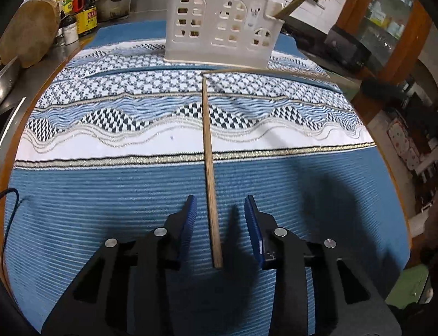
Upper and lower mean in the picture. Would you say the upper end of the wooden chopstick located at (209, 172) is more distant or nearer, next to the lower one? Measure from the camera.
More distant
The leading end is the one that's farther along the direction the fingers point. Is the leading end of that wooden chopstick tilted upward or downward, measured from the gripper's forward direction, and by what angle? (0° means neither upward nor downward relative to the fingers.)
Upward by 44°
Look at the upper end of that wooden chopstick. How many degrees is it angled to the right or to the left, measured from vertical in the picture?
To the left by 4°
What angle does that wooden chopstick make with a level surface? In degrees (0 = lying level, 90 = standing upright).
0°
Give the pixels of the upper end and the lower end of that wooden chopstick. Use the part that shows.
(203, 76) and (218, 268)
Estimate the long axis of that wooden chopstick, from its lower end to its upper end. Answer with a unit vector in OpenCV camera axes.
(-0.09, -0.89, 0.45)
